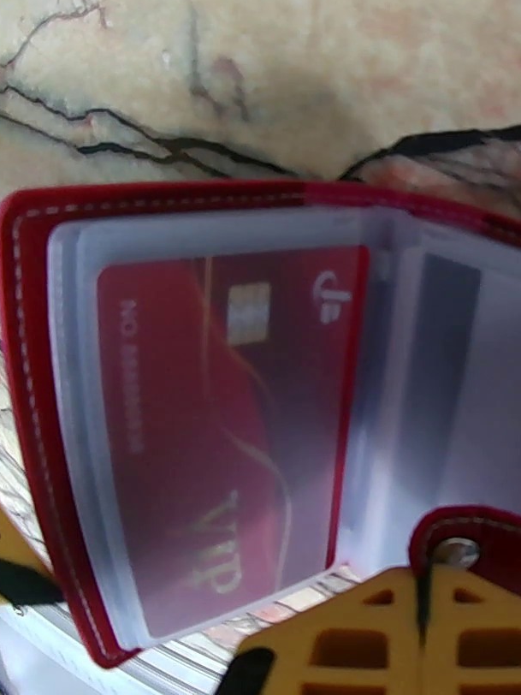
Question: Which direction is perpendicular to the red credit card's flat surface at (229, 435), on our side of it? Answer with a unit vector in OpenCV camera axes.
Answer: [0.52, 0.37, -0.77]

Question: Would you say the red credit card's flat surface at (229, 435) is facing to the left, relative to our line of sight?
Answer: no

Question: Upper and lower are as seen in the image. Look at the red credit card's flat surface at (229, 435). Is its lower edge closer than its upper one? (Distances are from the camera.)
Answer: no

